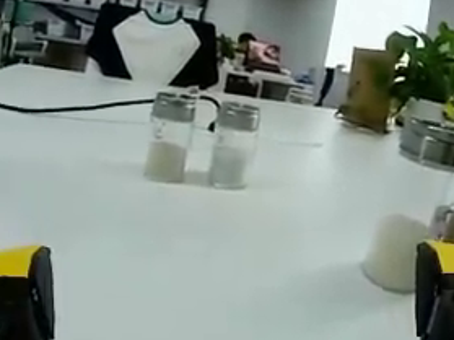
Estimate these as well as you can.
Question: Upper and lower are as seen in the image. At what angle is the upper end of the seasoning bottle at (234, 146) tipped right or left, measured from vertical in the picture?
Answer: 10 degrees right

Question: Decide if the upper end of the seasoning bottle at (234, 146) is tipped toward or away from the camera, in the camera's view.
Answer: toward the camera

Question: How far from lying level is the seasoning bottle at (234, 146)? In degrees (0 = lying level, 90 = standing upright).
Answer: 88 degrees

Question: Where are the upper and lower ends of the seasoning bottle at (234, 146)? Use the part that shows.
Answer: (241, 103) and (226, 189)

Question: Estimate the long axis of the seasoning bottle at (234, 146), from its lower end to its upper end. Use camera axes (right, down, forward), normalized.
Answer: (0.16, -0.94, -0.29)

